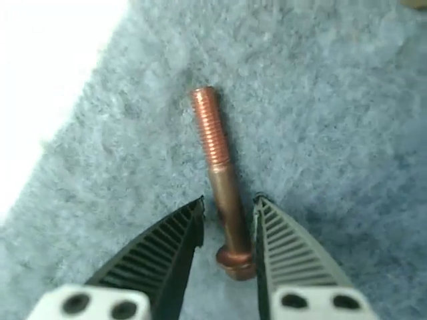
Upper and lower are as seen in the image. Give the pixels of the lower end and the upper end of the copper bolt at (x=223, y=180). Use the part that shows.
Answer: (x=243, y=280) and (x=203, y=87)
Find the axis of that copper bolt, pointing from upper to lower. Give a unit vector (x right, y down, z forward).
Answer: [0.20, 0.95, 0.22]
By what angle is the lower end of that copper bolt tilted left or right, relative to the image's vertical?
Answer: right by 12 deg
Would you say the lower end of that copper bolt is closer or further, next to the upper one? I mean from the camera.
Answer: further
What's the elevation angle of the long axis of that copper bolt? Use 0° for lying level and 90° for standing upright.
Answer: 6 deg
